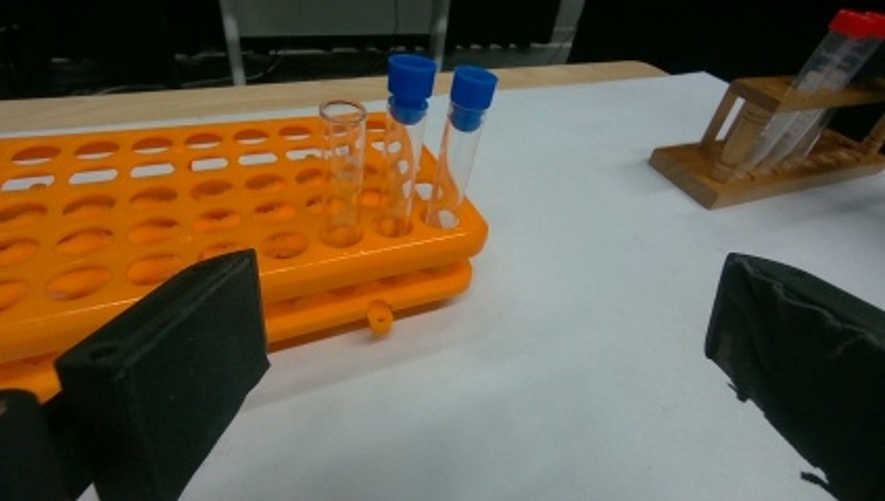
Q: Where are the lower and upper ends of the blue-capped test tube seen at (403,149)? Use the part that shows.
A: (393,236) and (414,55)
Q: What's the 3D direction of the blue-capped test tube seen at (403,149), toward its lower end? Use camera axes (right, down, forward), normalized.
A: x=-0.16, y=0.72, z=0.67
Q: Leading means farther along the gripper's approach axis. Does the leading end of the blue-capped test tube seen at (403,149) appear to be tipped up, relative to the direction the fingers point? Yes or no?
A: no
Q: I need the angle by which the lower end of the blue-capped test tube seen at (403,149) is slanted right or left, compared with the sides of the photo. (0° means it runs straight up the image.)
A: left by 7°
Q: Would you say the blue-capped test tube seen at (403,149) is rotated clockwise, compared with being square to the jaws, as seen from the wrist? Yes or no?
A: yes
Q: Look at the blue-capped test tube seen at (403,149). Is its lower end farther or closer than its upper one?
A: farther
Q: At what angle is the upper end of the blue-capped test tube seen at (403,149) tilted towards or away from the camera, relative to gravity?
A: towards by 1°
